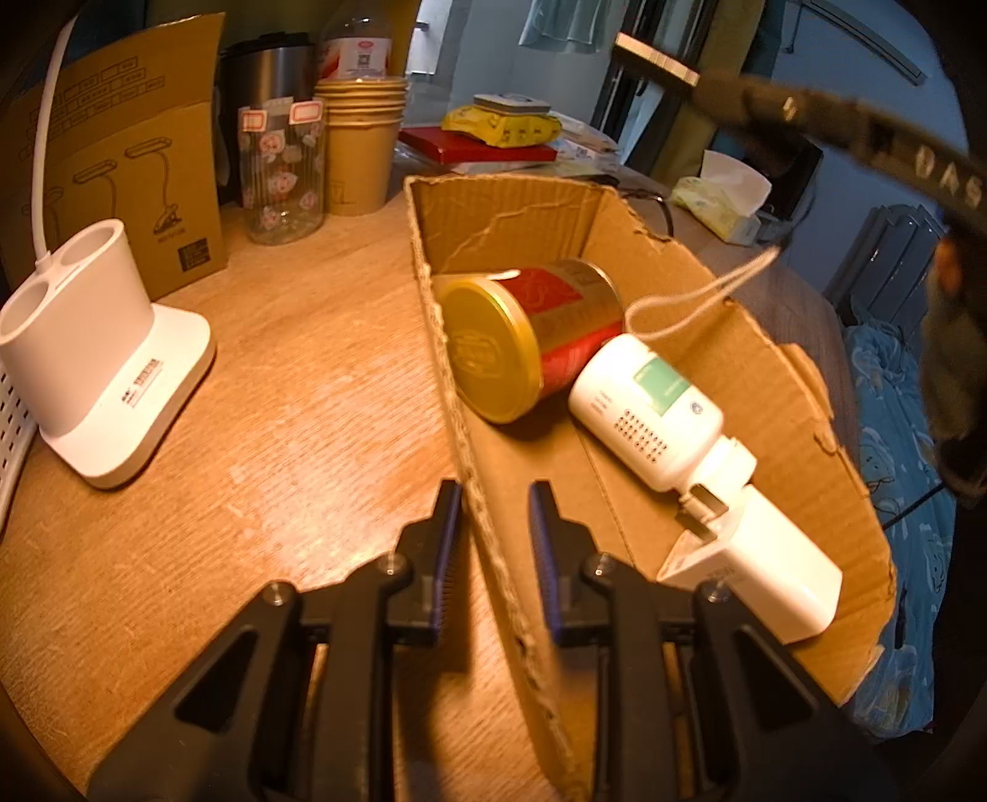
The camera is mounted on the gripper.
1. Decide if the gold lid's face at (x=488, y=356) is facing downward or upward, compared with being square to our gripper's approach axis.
Down.
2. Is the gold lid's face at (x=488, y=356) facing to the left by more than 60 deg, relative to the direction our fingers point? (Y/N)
N
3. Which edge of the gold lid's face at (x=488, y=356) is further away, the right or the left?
Left.
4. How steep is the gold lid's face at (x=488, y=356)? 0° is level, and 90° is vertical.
83 deg.
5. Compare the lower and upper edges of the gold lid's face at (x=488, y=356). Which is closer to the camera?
Upper.
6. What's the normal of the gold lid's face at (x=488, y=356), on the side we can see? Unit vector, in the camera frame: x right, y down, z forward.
x=-0.64, y=0.42, z=-0.65
